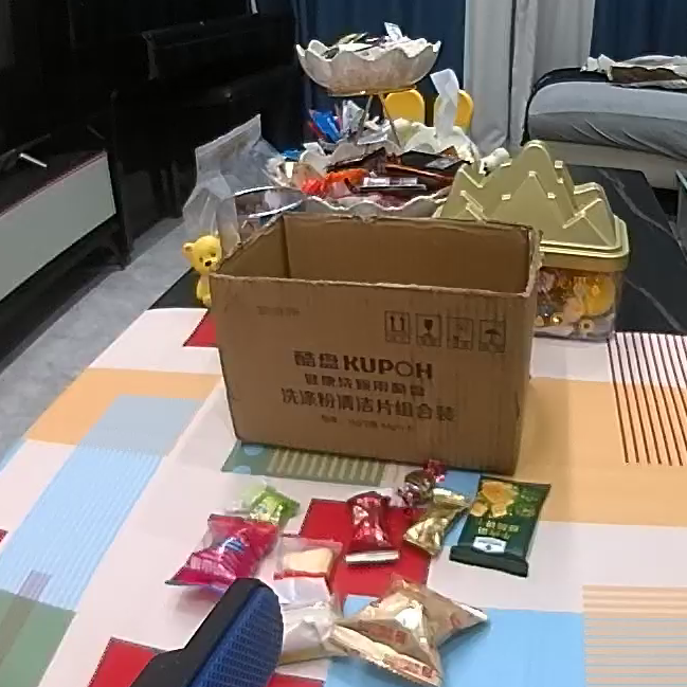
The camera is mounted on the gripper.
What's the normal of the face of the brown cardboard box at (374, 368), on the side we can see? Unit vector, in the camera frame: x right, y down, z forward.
(-0.31, 0.49, -0.81)
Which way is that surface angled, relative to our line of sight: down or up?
down
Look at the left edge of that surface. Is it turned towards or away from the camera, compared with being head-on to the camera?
away from the camera
